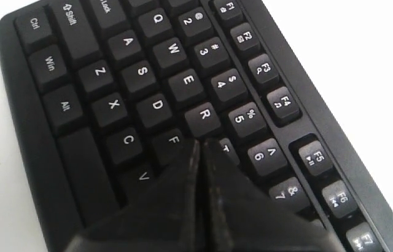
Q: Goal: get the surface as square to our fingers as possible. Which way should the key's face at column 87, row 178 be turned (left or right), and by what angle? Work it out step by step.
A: Normal (right, down, forward): x=-0.13, y=-0.12, z=-0.98
Fingers: x=-0.01, y=-0.45, z=0.89
Result: Turn it 11° right.
